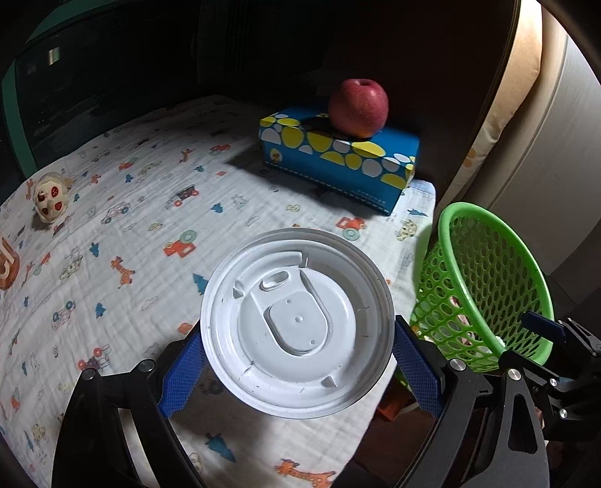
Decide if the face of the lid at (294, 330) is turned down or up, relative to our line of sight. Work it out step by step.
Normal (right, down, forward): [0.06, -0.53, -0.85]
Result: up
